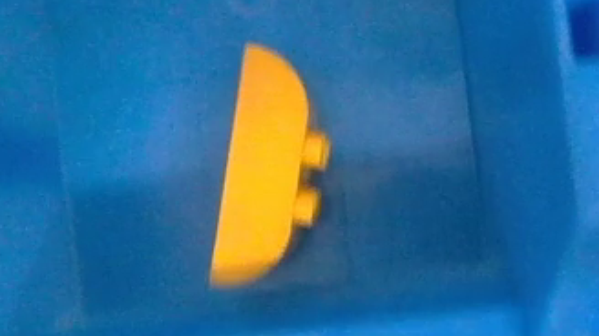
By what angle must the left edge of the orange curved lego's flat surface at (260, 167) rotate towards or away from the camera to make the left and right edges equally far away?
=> turn it 7 deg towards the camera
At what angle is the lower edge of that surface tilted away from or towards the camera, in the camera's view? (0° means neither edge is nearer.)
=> 3 deg towards
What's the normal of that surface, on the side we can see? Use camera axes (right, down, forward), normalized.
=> (-0.08, -0.06, -1.00)
